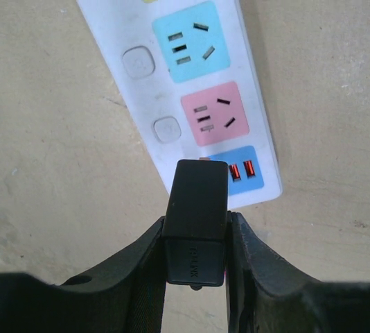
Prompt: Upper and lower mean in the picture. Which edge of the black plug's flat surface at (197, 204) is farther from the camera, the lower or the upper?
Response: upper

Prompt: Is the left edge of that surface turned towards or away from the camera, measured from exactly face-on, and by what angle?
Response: away by 1°

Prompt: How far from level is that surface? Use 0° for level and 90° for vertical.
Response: 83°

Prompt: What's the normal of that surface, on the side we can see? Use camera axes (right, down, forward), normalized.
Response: [-0.03, -0.78, -0.62]

